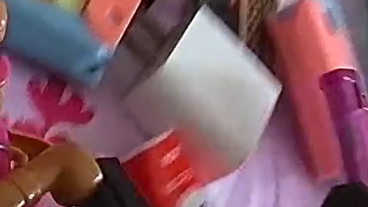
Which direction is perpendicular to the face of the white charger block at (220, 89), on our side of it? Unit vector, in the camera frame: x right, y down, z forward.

(0.60, -0.37, -0.71)

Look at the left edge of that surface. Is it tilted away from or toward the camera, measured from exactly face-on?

Toward the camera.

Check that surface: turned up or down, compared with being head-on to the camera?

Up.

